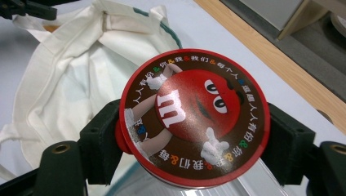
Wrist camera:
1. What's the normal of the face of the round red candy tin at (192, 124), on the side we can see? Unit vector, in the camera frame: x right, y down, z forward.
[0.02, -0.43, -0.90]
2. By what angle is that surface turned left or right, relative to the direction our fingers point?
Right by 1°.
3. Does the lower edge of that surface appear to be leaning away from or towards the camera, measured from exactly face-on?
Towards.
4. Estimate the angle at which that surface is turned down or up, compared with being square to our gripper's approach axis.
Up by 43°.
